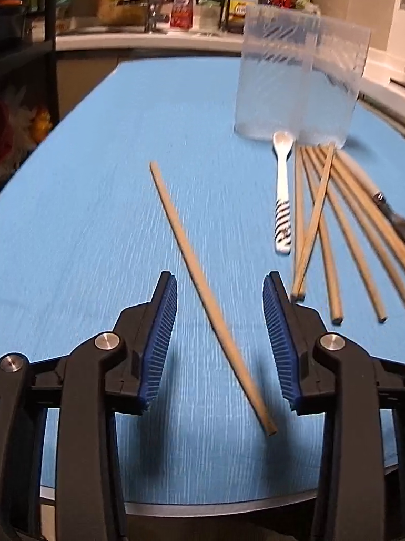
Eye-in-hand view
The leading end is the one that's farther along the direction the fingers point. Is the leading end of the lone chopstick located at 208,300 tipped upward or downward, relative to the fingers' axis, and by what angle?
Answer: Up by 19 degrees.
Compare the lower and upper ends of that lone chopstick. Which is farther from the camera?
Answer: Upper.
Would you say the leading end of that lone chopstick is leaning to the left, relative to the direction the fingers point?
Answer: Yep.
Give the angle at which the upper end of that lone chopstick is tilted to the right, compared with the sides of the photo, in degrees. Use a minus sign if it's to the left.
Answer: -24
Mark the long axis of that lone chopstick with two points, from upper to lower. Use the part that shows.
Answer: 150,161 and 272,435
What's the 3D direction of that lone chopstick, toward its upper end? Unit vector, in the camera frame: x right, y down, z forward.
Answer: [-0.31, -0.69, 0.66]
